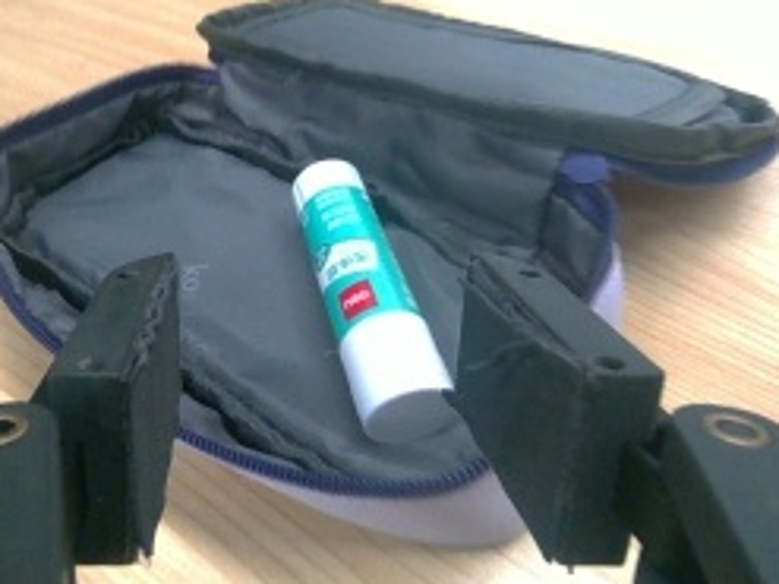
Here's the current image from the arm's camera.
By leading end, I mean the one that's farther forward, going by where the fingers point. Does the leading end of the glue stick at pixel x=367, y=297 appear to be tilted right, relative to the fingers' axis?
Nope.

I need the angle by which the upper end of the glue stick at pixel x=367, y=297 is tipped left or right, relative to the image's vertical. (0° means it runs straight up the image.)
20 degrees left.

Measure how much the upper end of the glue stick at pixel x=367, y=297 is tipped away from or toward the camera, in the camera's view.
41 degrees away.

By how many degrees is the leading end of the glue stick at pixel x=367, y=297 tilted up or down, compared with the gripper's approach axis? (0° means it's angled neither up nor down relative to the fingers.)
28 degrees up.

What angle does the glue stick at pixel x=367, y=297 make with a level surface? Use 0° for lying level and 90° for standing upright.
1 degree.

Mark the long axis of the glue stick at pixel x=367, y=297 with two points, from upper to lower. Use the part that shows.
x=317, y=162 and x=418, y=438

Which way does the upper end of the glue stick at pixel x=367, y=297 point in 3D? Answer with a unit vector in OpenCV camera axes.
(-0.28, -0.73, 0.62)

